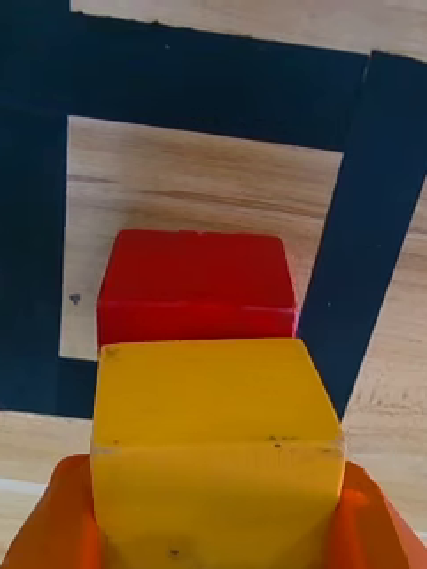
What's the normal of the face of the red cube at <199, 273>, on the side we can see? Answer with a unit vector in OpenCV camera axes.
(0.07, -0.92, -0.40)
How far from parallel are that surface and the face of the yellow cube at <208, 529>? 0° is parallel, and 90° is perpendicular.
88°
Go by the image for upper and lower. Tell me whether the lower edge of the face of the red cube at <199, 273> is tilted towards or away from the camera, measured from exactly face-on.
Towards
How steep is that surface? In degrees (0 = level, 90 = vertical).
89°
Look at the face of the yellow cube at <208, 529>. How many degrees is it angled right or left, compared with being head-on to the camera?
5° right
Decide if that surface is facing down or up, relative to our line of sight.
Down
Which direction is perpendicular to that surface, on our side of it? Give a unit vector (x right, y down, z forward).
(0.07, 0.37, -0.93)
